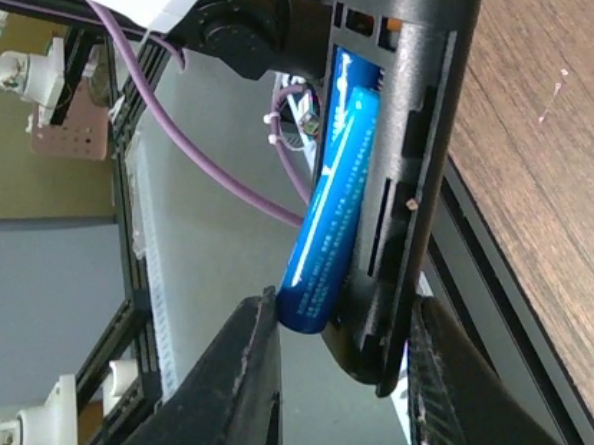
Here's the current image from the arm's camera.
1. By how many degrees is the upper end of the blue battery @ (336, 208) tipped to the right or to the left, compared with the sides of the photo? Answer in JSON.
{"direction": "right", "degrees": 15}
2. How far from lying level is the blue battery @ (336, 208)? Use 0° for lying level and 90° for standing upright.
0 degrees
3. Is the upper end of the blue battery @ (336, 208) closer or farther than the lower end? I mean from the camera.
Closer
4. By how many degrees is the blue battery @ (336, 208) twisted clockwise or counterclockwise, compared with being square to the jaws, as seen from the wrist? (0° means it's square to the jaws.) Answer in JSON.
{"direction": "CW", "degrees": 16}
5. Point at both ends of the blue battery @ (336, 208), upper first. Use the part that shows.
(368, 89) and (302, 333)
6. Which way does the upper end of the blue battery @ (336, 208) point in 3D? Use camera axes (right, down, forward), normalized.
(0.24, -0.93, -0.28)
